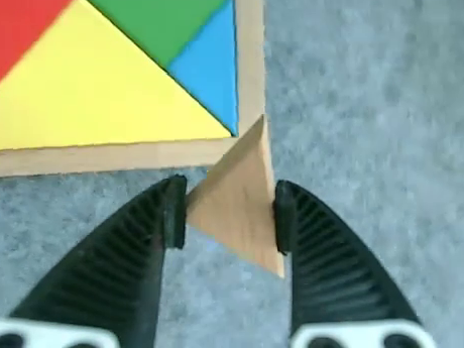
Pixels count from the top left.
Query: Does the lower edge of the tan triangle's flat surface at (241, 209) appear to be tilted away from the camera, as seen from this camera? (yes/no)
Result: yes
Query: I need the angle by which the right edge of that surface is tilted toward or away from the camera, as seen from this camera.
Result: 13° toward
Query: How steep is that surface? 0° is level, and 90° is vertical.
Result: 25°
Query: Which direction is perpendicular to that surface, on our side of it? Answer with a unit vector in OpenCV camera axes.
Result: (-0.22, 0.41, -0.89)
